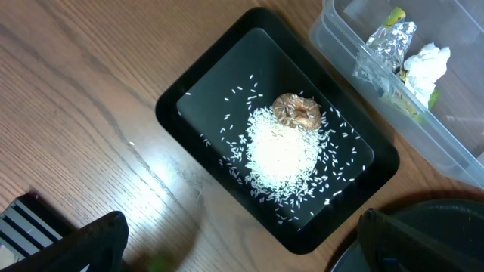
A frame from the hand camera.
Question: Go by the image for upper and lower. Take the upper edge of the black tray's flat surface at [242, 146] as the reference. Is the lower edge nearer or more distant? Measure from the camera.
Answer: More distant

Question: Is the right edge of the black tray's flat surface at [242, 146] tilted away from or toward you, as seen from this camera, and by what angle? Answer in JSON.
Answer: {"direction": "away", "degrees": 2}

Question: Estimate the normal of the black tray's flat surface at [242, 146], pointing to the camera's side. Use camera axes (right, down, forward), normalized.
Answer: x=0.03, y=0.10, z=-0.99

